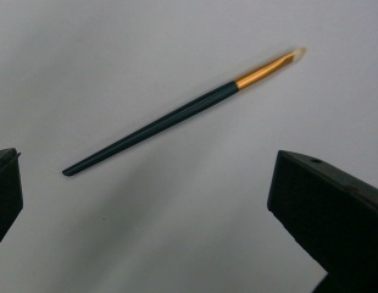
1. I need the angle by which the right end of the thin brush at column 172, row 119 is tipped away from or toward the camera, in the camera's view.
13° away from the camera
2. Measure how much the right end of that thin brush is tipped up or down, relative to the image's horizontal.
27° up
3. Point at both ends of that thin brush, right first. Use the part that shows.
column 305, row 49 and column 63, row 175
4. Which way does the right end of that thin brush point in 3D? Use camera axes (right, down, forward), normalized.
(0.87, -0.46, 0.18)
